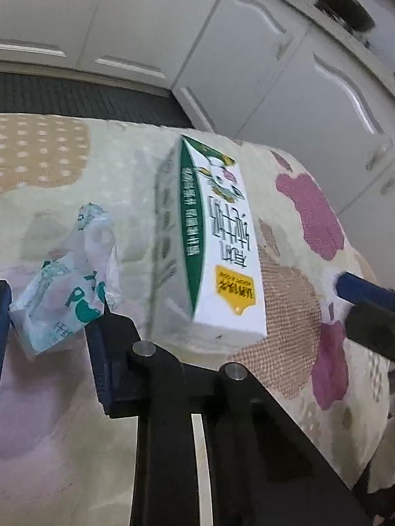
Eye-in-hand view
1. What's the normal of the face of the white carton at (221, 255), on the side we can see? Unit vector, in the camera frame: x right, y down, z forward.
(0.60, -0.42, -0.68)
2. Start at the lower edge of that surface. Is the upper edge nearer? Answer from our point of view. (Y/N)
N
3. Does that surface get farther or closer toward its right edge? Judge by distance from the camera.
Farther
